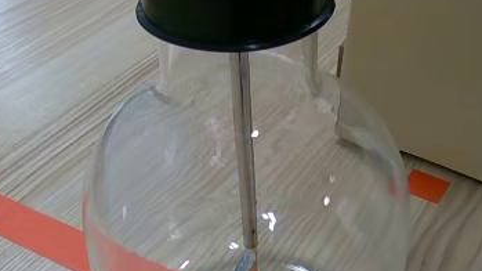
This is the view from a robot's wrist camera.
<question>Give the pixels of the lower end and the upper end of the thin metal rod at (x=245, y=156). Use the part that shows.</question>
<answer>(x=251, y=249) and (x=238, y=52)</answer>
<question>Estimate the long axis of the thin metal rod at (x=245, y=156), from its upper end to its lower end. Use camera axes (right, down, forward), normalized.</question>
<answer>x=0.06, y=0.97, z=0.25</answer>
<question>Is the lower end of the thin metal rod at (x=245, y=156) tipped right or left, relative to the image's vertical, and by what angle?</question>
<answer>Right by 4 degrees.</answer>
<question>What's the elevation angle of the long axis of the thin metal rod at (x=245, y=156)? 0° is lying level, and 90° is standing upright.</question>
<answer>72 degrees.</answer>
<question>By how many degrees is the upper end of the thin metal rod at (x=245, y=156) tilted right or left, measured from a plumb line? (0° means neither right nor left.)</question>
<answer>Left by 1 degree.</answer>
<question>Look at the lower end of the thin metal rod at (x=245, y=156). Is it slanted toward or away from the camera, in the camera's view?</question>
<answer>Away from the camera.</answer>
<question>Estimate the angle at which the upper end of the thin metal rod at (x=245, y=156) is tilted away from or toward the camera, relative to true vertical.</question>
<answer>Away from the camera by 18 degrees.</answer>
